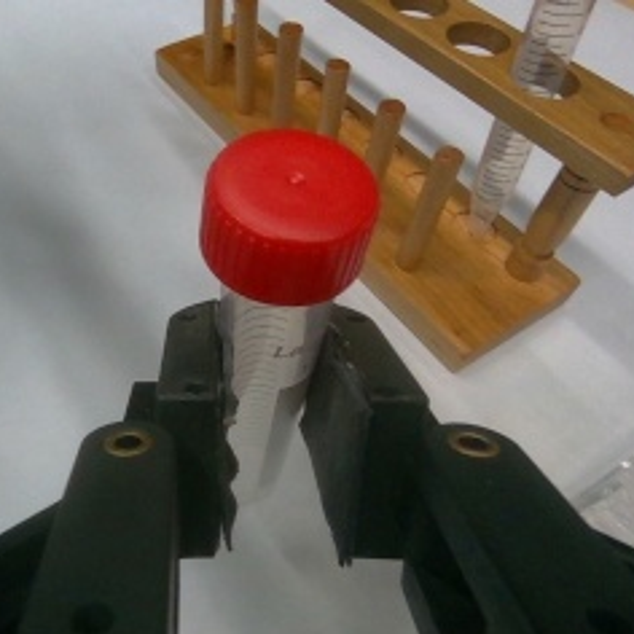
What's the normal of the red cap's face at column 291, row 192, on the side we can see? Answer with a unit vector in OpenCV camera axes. (0.18, -0.53, -0.83)
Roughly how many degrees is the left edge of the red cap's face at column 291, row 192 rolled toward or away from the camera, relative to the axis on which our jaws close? toward the camera by 1 degree
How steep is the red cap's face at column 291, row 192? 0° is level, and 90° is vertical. 4 degrees
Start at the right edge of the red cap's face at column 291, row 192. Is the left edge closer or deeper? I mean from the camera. closer
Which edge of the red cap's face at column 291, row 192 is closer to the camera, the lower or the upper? the lower edge
